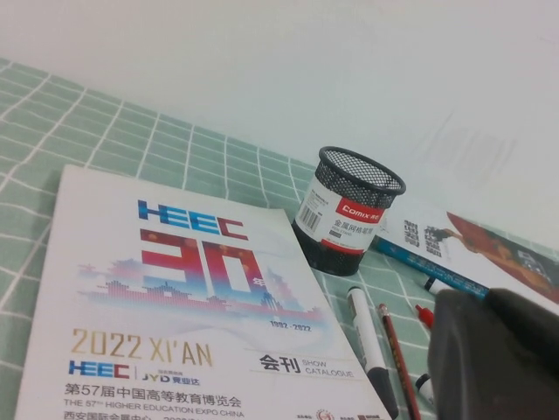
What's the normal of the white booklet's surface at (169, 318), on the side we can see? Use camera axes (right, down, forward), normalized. (0.36, -0.85, -0.38)
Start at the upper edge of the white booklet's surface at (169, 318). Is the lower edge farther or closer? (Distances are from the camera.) closer
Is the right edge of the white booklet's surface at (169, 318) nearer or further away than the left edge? further away
